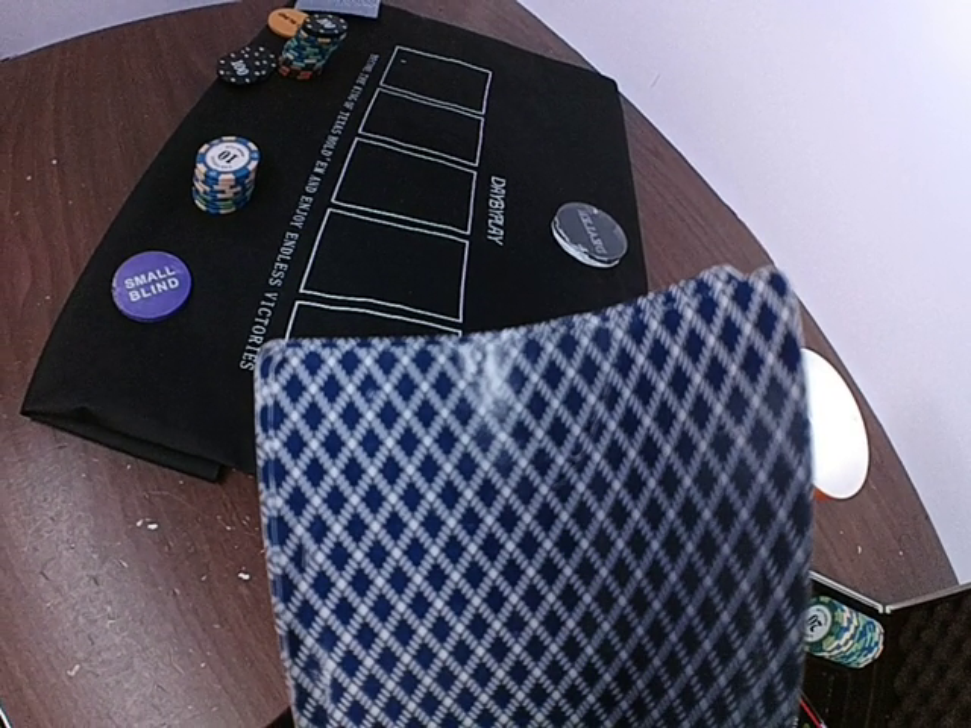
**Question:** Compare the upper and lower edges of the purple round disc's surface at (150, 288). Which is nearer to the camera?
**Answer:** Lower

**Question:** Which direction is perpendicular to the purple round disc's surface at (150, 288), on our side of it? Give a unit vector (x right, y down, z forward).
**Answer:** (0.44, -0.49, -0.75)

